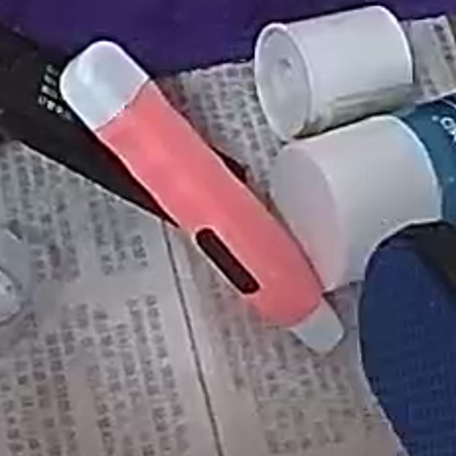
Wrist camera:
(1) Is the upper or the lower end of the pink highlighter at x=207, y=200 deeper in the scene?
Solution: the lower end
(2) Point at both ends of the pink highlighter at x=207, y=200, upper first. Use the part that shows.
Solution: x=75, y=57 and x=338, y=344
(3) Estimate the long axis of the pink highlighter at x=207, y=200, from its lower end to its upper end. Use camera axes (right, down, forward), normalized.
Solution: [-0.65, -0.71, -0.26]
